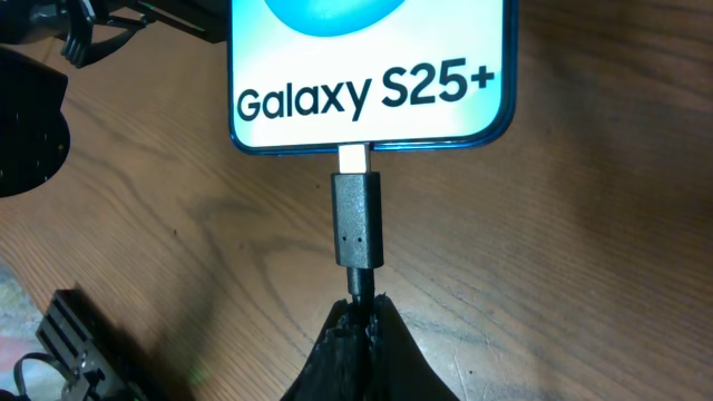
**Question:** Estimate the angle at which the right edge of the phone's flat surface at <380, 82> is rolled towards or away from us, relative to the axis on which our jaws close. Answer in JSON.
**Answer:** {"direction": "towards", "degrees": 26}

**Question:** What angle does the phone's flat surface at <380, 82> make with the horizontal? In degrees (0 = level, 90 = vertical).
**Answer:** 13°

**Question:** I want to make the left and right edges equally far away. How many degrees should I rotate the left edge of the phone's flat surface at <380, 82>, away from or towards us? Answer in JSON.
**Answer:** {"turn": "towards", "degrees": 23}

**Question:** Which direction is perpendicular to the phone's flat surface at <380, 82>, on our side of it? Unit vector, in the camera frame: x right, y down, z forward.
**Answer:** (-0.43, 0.05, -0.90)

